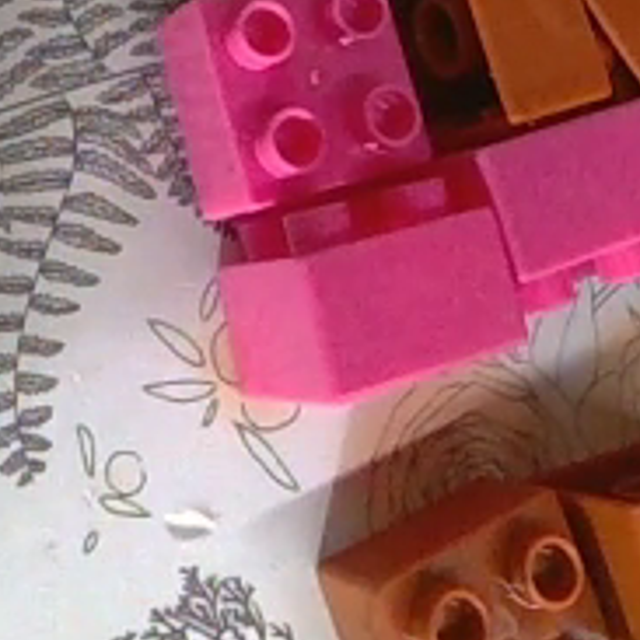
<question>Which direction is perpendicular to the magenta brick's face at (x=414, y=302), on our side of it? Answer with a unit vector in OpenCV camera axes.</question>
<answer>(0.42, -0.01, -0.91)</answer>
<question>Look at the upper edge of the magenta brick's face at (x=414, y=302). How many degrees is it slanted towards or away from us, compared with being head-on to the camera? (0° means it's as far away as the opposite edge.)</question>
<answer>away from us by 2 deg</answer>
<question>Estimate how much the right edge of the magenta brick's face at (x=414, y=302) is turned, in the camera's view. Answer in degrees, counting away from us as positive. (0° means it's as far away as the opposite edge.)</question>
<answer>29</answer>
